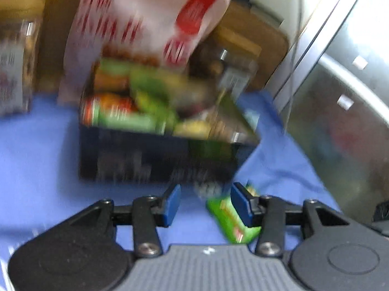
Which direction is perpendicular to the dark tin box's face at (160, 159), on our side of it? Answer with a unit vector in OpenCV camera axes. (0.30, 0.69, -0.66)
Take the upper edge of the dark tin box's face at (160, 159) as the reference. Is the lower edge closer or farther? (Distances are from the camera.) Farther.
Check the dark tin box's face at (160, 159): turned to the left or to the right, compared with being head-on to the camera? Right.
